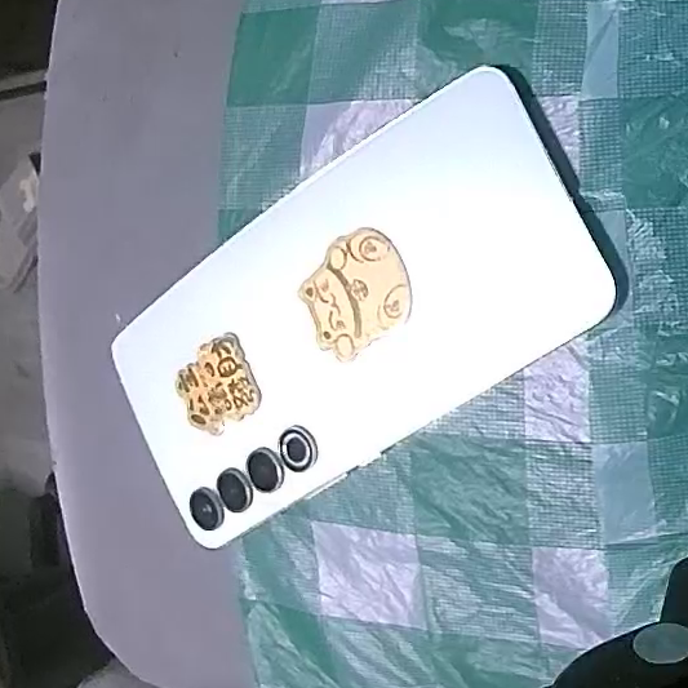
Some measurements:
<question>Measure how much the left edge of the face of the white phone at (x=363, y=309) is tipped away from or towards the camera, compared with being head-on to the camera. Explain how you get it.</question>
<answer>Normal (right, down, forward): [-0.46, 0.07, -0.89]
Result: Away from the camera by 26°.</answer>
